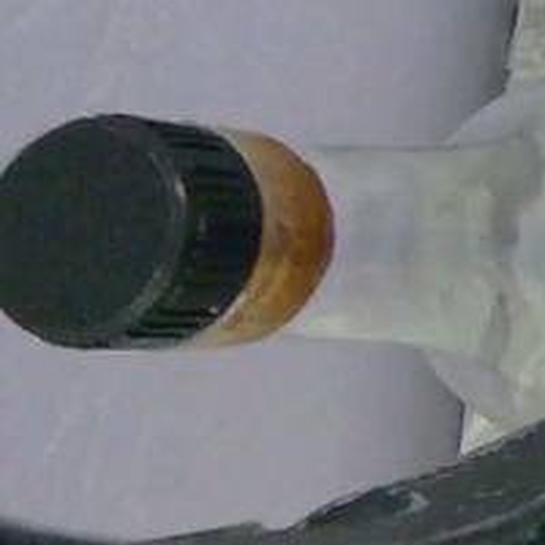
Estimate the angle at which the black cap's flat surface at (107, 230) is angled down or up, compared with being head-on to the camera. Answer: 8° up.
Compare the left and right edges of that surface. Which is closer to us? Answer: Right.
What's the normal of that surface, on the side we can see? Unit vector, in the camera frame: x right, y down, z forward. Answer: x=-0.63, y=-0.07, z=-0.78
